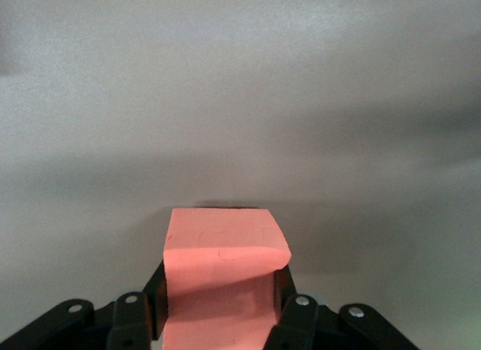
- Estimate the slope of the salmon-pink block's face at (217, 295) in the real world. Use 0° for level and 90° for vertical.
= 5 deg
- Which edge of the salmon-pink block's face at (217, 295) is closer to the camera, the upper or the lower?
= Upper
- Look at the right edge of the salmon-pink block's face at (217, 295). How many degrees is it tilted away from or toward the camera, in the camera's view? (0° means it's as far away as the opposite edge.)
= 4 deg away
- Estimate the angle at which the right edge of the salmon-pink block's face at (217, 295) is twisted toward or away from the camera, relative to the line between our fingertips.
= 8 deg away
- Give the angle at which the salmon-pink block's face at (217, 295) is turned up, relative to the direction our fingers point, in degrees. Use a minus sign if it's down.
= -6
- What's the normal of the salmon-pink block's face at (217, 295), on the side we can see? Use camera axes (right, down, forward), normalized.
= [0.12, 0.19, -0.97]
